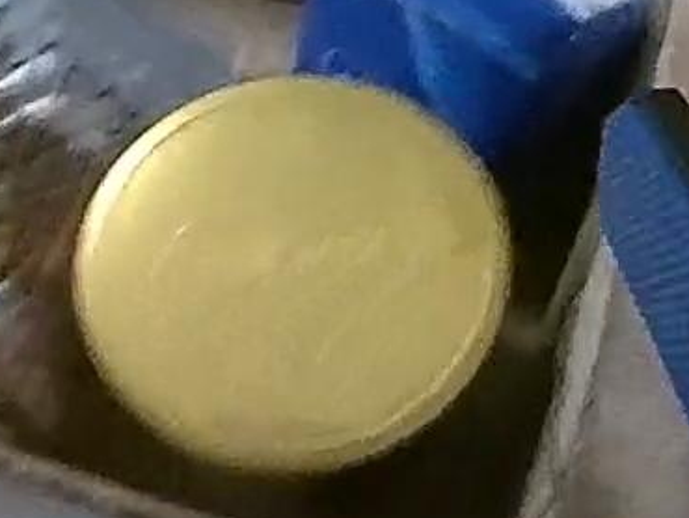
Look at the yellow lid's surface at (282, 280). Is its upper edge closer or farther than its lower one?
Farther
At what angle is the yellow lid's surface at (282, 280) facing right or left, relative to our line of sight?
Left by 6°
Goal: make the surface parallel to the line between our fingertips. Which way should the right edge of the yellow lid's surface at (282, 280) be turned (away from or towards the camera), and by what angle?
Turn it away from the camera by 7°
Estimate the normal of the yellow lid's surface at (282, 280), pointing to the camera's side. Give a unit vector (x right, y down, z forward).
(-0.05, -0.30, -0.95)
